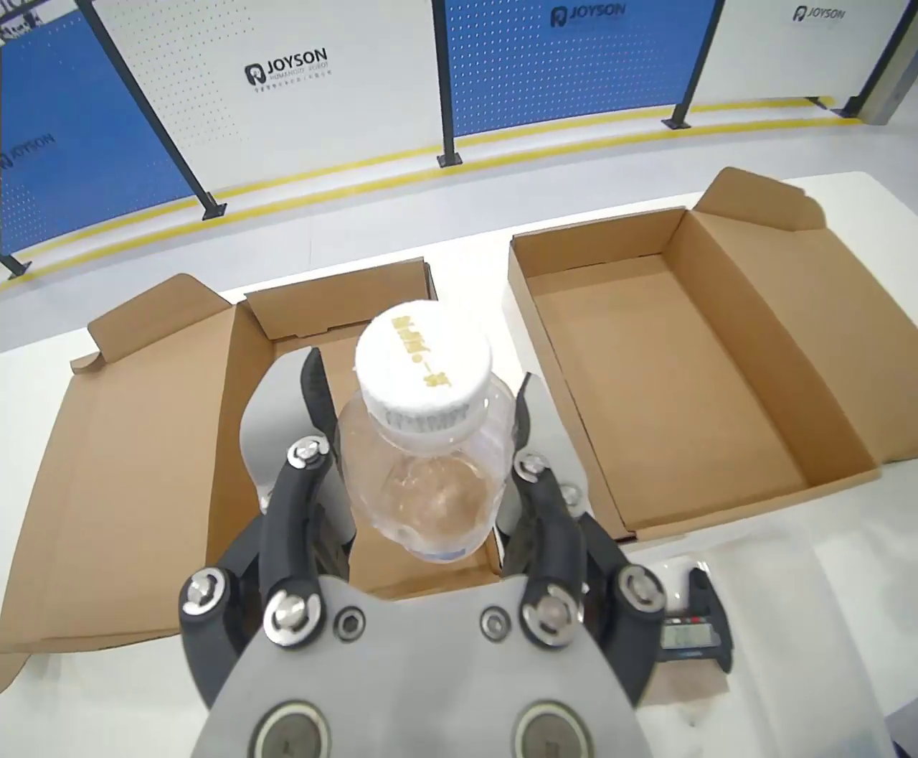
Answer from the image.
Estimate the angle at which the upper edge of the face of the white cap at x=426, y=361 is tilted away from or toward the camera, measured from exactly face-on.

away by 36°

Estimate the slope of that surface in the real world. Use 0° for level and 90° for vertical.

5°

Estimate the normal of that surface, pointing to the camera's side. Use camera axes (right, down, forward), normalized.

(0.03, -0.54, -0.84)

